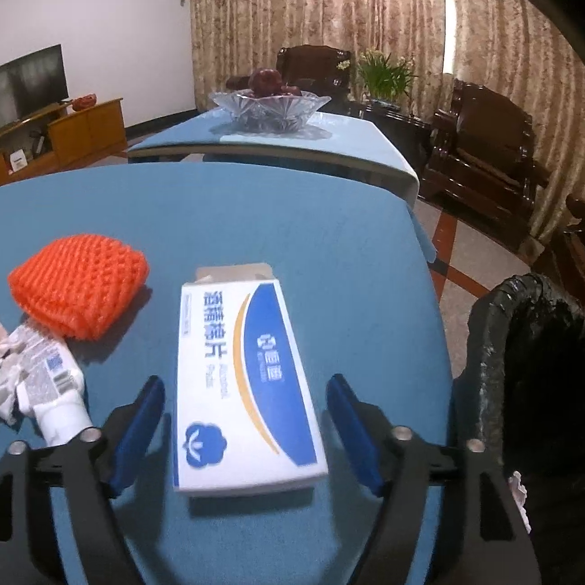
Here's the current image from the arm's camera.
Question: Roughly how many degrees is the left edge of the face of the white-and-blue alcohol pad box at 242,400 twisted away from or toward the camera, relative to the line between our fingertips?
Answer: 3 degrees away from the camera

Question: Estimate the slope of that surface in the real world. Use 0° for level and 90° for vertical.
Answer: 4 degrees

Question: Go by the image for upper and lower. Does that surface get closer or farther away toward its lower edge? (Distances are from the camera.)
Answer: Closer

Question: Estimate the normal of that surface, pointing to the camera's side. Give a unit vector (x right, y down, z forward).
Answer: [0.07, -0.74, -0.66]

